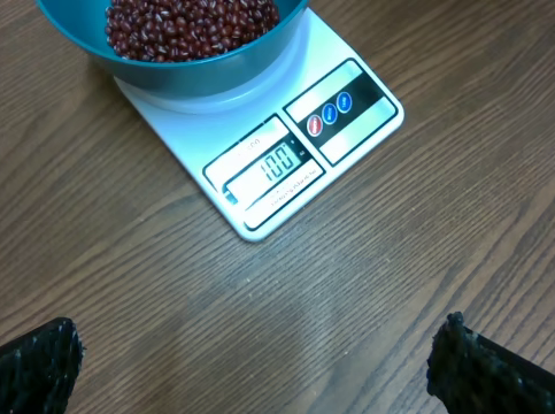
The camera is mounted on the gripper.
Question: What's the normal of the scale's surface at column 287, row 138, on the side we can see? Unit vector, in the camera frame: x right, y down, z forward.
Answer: x=0.09, y=-0.17, z=-0.98

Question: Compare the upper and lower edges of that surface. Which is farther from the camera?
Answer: The upper edge.

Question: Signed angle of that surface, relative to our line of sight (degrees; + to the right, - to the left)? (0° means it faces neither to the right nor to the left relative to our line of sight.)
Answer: 7

